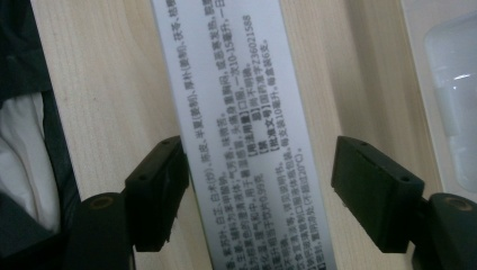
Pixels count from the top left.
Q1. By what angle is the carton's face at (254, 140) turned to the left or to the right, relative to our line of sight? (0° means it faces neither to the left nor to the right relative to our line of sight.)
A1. 8° right.

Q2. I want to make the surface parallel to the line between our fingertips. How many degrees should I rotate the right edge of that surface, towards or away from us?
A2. Turn it 3° towards us.

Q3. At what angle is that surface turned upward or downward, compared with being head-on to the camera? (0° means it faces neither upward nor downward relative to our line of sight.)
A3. 4° down.

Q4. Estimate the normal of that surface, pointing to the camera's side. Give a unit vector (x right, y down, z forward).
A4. [0.07, 0.05, -1.00]

